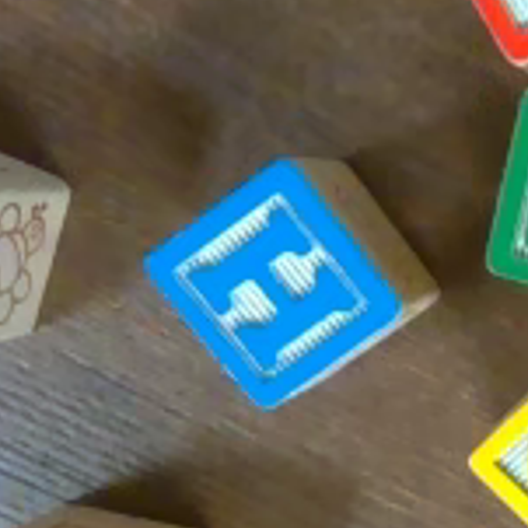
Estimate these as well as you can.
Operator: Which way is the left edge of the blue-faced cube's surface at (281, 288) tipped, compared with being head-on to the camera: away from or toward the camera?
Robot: away
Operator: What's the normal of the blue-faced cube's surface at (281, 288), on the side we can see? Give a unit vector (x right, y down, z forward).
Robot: x=-0.36, y=0.11, z=-0.93
